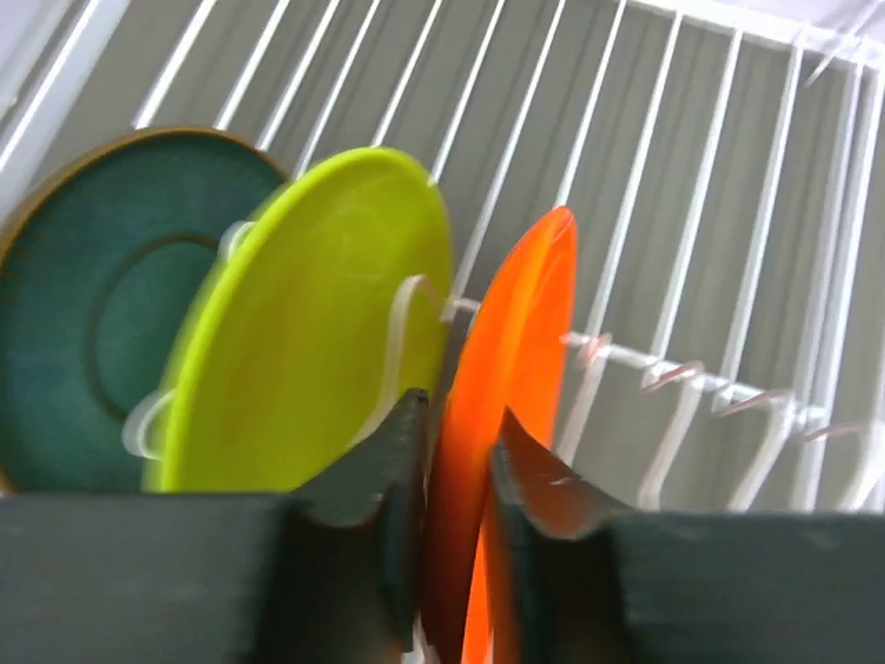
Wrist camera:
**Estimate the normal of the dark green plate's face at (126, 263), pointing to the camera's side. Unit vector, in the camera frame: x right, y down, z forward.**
[0.87, 0.15, -0.47]

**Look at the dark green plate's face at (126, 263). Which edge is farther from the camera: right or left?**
the right edge

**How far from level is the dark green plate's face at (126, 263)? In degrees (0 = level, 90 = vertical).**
65°

